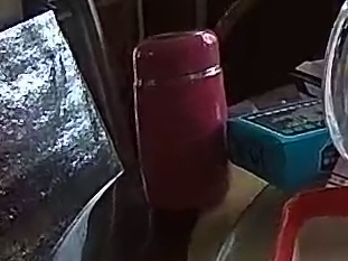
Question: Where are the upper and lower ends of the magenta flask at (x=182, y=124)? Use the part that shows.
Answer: (x=180, y=30) and (x=187, y=217)

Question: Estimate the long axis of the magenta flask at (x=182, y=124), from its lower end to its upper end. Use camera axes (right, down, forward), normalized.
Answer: [-0.09, -0.98, -0.16]

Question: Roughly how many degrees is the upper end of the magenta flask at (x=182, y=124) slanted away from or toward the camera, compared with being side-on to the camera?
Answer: toward by 9°

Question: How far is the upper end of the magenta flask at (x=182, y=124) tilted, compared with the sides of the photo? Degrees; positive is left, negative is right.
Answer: 2

